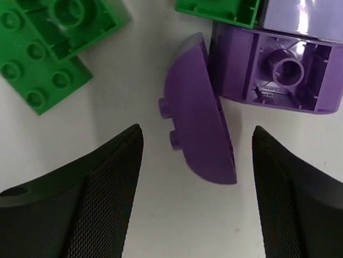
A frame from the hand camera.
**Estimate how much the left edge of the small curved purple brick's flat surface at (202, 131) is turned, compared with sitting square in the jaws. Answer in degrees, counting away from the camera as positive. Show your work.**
Normal (right, down, forward): (-0.12, 0.48, -0.87)
Line between the fingertips: (0.99, 0.01, -0.11)
Result: 1

